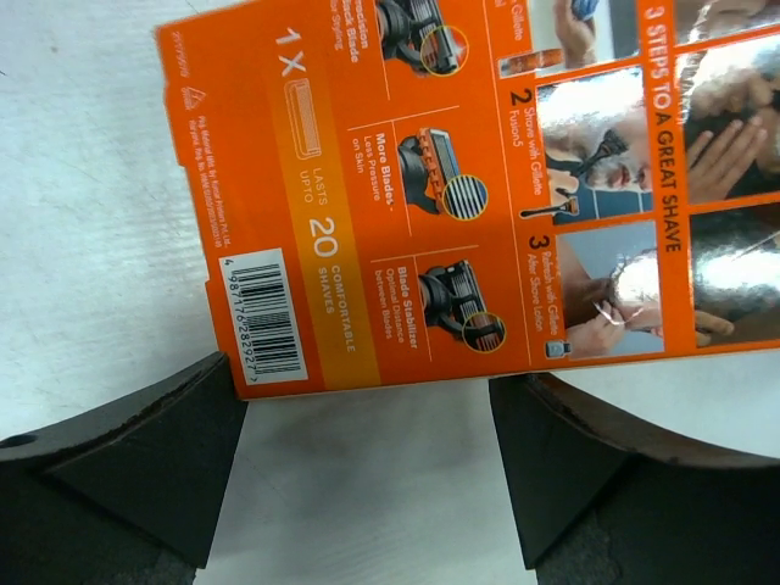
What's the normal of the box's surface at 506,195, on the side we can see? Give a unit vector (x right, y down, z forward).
x=-0.19, y=0.18, z=-0.97
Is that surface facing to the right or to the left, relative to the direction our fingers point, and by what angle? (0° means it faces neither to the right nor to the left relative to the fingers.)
13 degrees to the left.
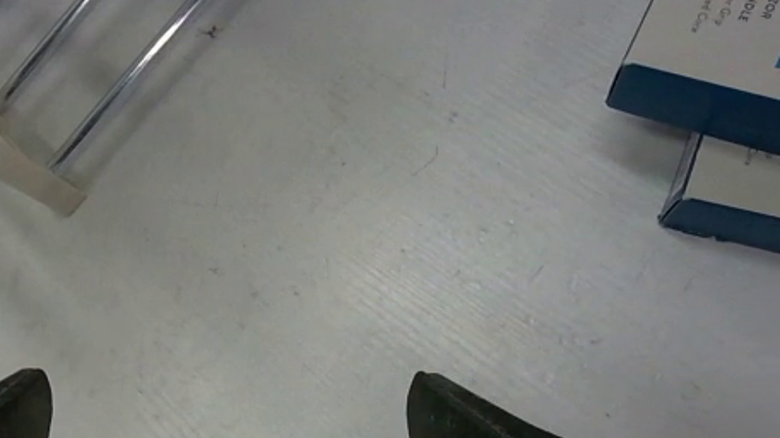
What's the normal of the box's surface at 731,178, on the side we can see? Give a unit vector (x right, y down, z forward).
x=-0.13, y=-0.29, z=-0.95
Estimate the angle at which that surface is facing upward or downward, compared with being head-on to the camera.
20 degrees upward.
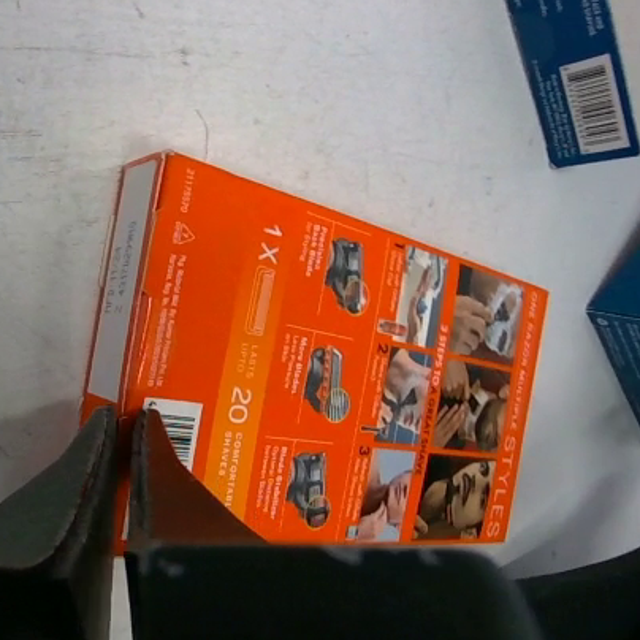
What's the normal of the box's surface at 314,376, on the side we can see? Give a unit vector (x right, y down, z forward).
x=0.69, y=0.07, z=-0.72
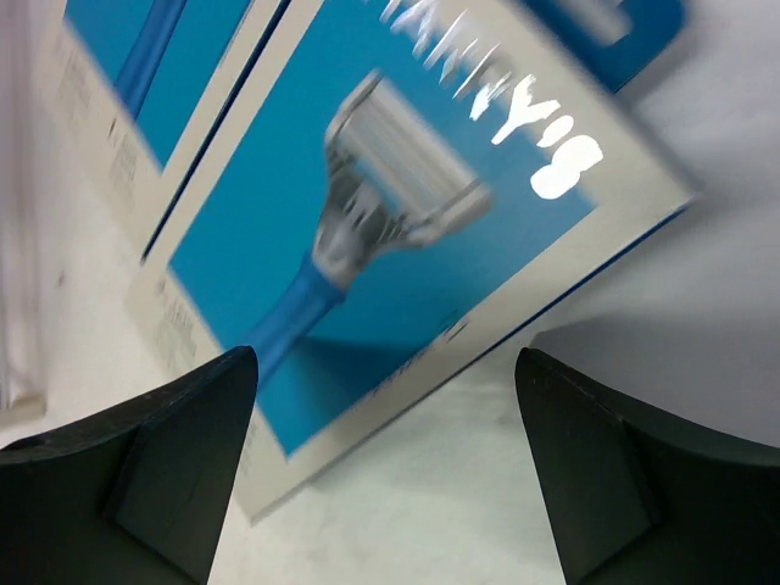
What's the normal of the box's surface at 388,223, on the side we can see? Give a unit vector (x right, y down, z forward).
x=-0.54, y=0.17, z=-0.83
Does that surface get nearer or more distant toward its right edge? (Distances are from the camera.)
Nearer.
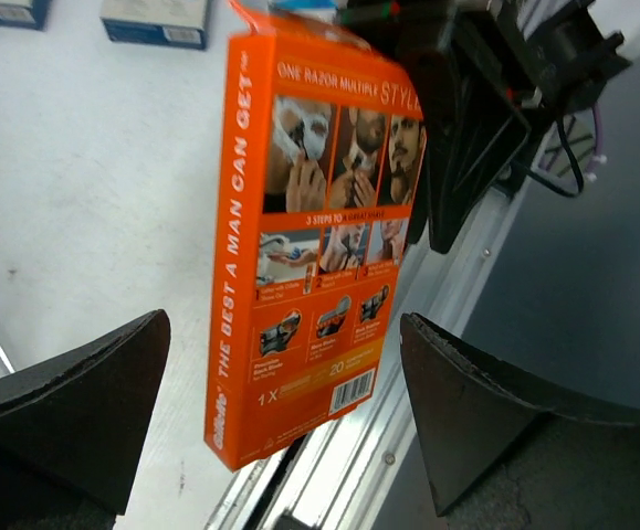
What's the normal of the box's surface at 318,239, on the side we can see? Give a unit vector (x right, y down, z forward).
x=0.67, y=0.33, z=-0.67
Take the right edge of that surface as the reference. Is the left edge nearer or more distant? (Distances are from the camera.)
Nearer.
